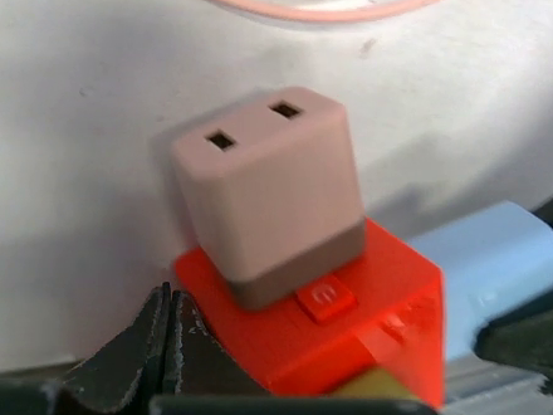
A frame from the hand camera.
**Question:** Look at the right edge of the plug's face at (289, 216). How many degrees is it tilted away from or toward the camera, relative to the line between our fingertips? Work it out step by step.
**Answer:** Normal (right, down, forward): (0.50, 0.31, -0.81)
Line between the fingertips: (0.99, 0.02, 0.16)
Result: 22 degrees away

